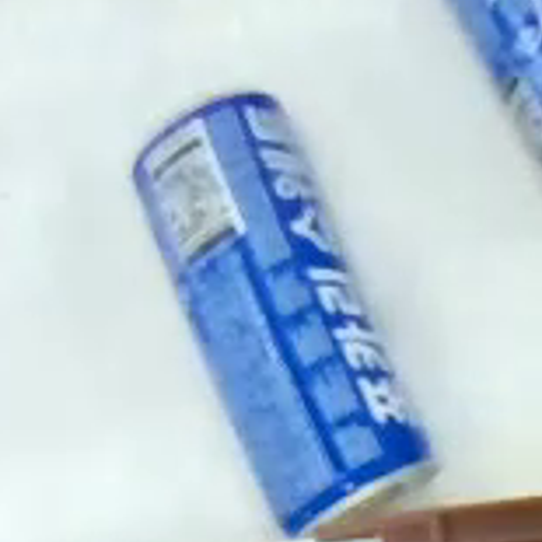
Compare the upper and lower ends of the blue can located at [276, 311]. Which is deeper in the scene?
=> Upper
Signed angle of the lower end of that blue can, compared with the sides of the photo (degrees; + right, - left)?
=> 23
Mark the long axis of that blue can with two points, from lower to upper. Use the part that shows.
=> [366, 512] and [197, 108]
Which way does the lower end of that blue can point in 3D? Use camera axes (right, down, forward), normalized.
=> (0.39, 0.86, -0.32)
